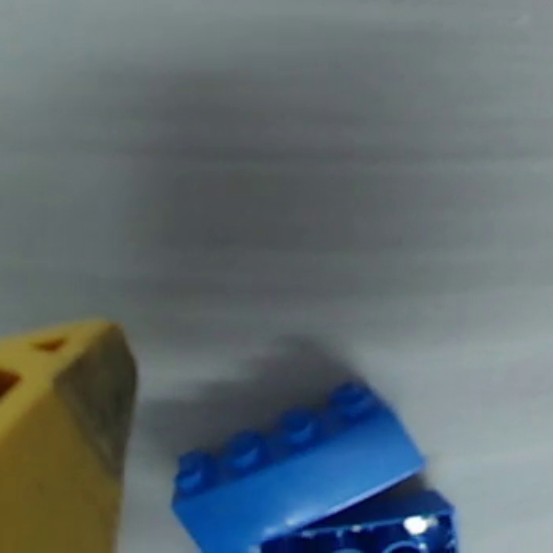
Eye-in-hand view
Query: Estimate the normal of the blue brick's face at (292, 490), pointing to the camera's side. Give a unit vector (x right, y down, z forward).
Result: x=0.06, y=-0.01, z=-1.00
